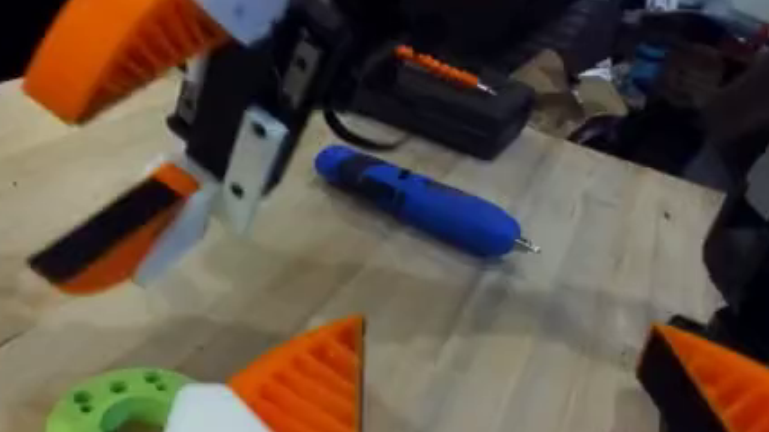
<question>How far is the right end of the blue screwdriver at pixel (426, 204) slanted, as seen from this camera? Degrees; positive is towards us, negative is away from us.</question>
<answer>18</answer>
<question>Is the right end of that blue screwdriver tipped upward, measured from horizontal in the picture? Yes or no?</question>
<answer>No</answer>
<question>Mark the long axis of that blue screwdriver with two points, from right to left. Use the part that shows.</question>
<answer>(538, 252) and (316, 157)</answer>
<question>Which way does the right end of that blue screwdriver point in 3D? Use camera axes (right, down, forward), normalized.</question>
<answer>x=0.85, y=0.38, z=-0.35</answer>
